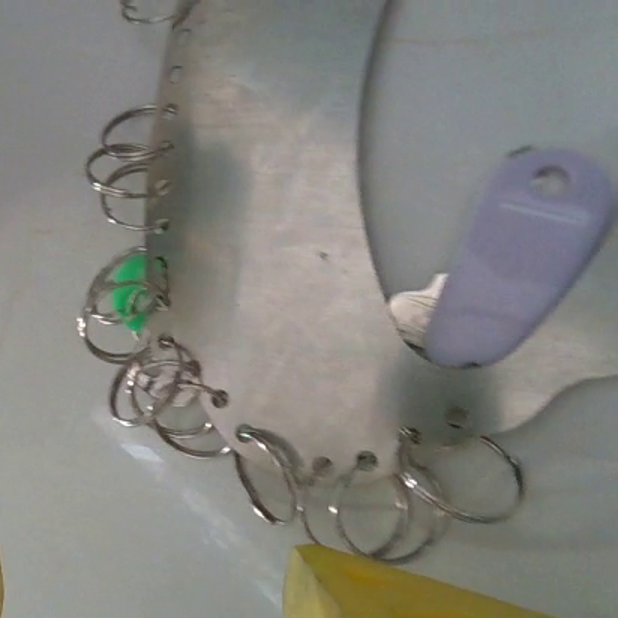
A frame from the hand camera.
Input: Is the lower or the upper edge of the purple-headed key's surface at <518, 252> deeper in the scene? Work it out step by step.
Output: Normal (right, down, forward): [-0.23, -0.13, -0.96]
Result: upper
